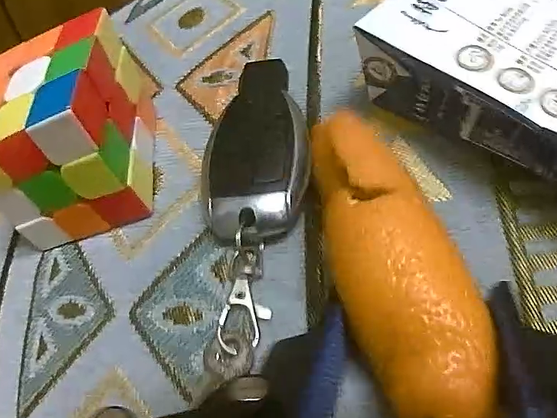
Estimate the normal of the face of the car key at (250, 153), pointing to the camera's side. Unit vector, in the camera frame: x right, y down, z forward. (-0.22, -0.53, -0.82)
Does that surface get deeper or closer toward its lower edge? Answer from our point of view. closer
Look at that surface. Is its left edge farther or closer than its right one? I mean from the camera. farther
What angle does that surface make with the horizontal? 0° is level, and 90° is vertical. 2°
